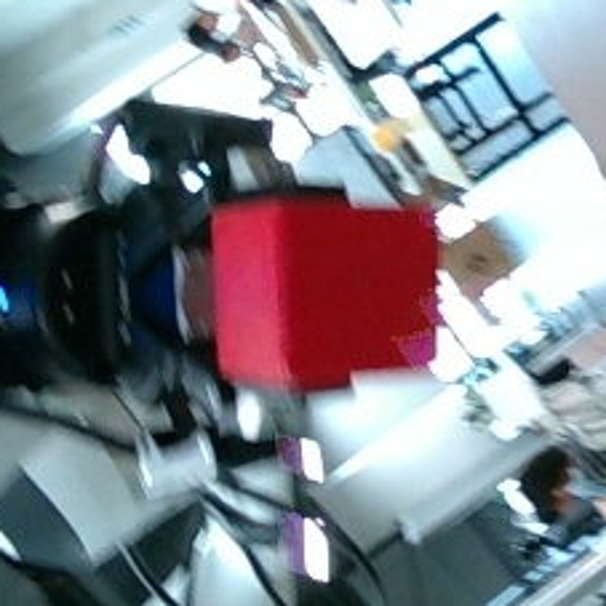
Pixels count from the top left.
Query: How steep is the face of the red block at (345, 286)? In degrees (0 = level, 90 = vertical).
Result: 71 degrees.
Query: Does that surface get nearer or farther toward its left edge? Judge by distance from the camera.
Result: Nearer.
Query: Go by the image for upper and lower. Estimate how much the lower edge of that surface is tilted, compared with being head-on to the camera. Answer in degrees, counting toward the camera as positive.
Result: 7
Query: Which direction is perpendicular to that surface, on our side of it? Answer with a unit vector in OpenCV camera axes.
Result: (0.24, -0.10, -0.97)
